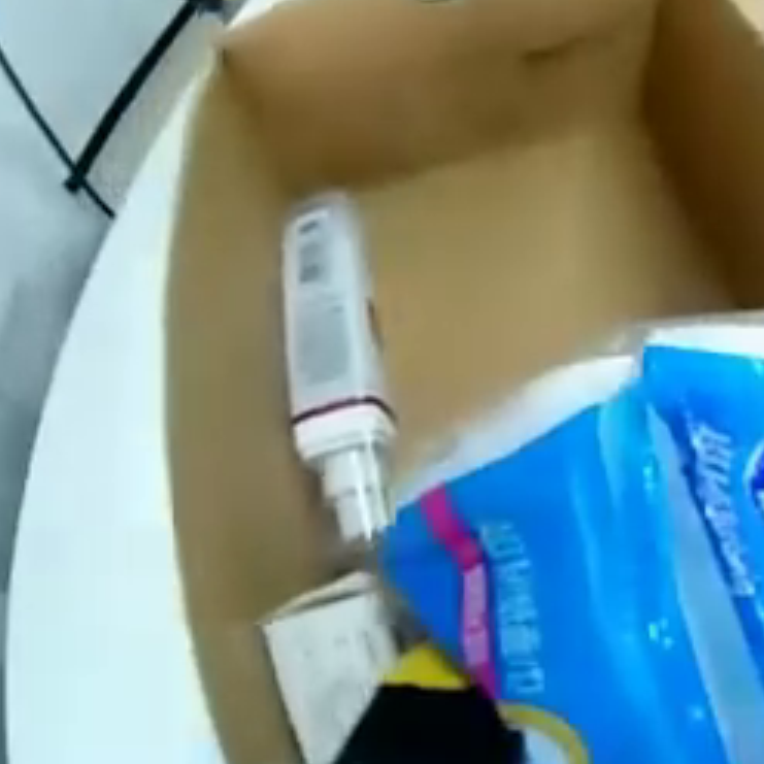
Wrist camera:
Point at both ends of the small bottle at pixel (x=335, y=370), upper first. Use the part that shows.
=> (x=320, y=196) and (x=367, y=542)
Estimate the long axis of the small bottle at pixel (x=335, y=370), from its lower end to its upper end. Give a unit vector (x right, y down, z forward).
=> (-0.16, -0.90, 0.40)
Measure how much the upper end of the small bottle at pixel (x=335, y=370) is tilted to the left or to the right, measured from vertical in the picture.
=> 8° to the left
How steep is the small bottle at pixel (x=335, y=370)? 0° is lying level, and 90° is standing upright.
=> 3°
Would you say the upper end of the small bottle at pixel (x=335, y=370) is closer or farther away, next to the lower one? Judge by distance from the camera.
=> farther away
